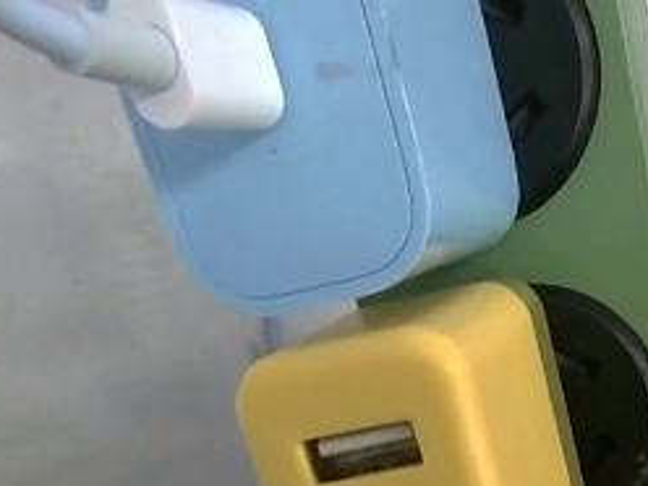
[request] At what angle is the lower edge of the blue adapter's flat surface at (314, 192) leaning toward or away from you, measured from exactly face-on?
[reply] 4° away.
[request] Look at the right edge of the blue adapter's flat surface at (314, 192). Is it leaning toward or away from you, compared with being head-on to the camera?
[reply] Toward.
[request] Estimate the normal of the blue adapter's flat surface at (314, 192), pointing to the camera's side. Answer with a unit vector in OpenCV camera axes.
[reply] [-0.32, 0.11, -0.94]
